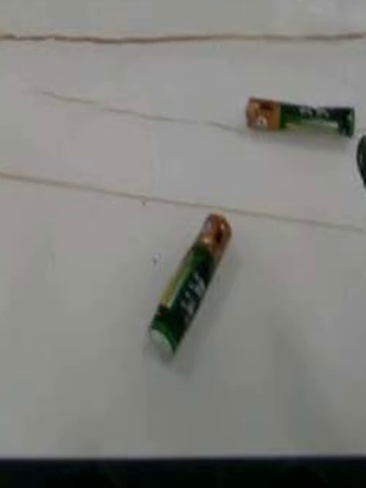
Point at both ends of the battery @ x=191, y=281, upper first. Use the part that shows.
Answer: x=224, y=219 and x=157, y=345
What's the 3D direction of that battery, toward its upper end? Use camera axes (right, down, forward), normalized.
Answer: [0.51, -0.67, 0.54]
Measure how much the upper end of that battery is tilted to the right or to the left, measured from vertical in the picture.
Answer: 28° right
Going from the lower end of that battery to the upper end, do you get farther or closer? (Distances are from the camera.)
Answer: Farther
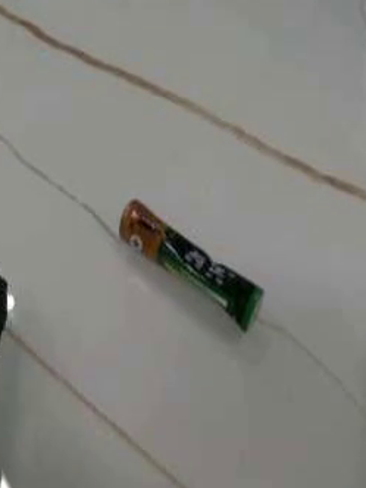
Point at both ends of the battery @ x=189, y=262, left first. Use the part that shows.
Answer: x=120, y=216 and x=259, y=308
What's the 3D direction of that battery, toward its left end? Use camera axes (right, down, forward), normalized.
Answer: [-0.84, -0.41, 0.36]
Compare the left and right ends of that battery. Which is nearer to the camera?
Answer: Right
